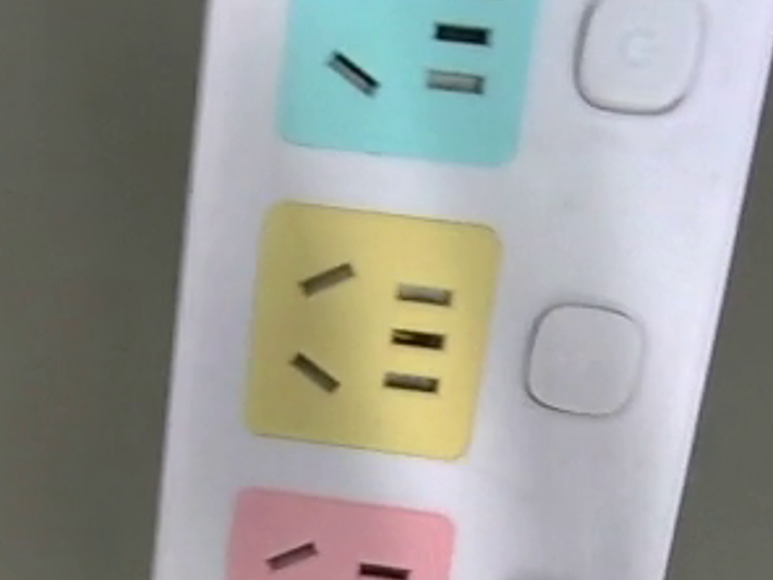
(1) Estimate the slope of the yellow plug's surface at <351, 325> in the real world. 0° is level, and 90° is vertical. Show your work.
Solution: Normal (right, down, forward): [-0.01, -0.02, -1.00]
Up: [0.00, -0.01, -1.00]
Result: 1 degree.
